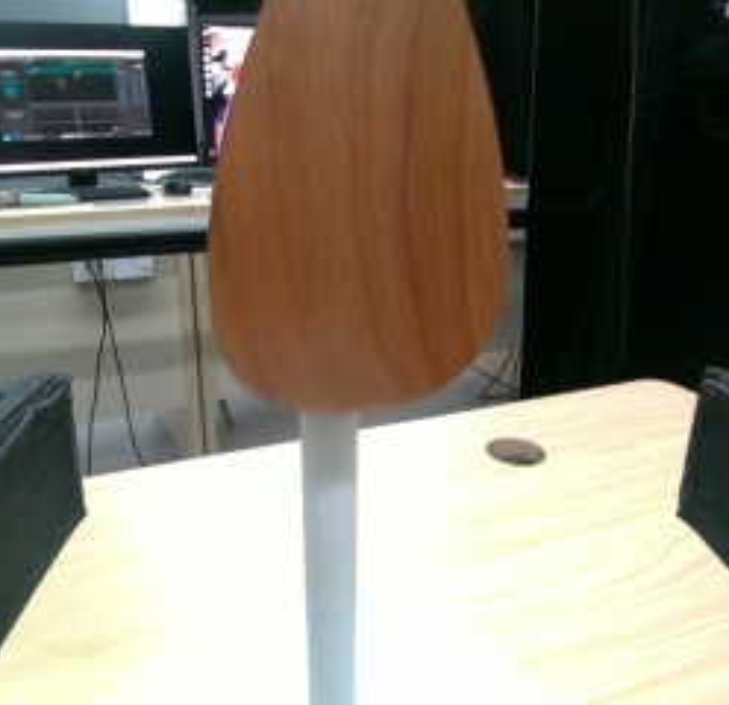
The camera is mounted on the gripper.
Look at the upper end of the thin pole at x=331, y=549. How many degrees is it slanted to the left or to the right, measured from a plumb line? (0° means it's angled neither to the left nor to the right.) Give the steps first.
Ends: upper x=331, y=412; lower x=331, y=703
Axis, lower to upper (right, down, forward): x=0.02, y=-0.93, z=-0.37
Up: x=0.01, y=-0.94, z=-0.33
Result: 0 degrees
